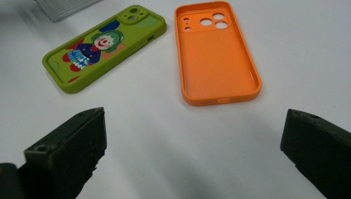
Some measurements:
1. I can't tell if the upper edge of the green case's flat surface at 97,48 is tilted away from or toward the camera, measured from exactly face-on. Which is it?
Away.
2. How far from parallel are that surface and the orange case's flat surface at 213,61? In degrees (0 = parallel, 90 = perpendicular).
2 degrees.
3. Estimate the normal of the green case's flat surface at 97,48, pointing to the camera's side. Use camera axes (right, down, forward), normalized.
(-0.11, -0.56, -0.82)
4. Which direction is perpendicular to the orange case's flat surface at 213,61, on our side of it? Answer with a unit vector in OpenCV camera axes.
(-0.12, -0.54, -0.83)
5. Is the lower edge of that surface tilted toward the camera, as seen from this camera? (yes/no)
Yes.
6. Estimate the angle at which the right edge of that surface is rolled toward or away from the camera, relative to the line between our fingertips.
Toward by 8 degrees.
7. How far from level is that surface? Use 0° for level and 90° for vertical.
1 degree.
